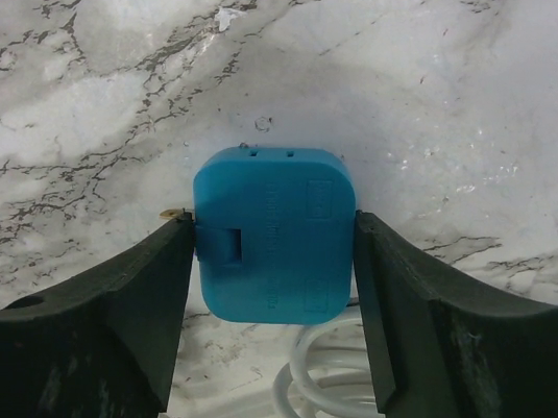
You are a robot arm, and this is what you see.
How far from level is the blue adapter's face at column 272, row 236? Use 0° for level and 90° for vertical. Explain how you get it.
Normal (right, down, forward): (-0.10, 0.38, -0.92)
Up: (-0.07, 0.41, -0.91)
Result: 2°
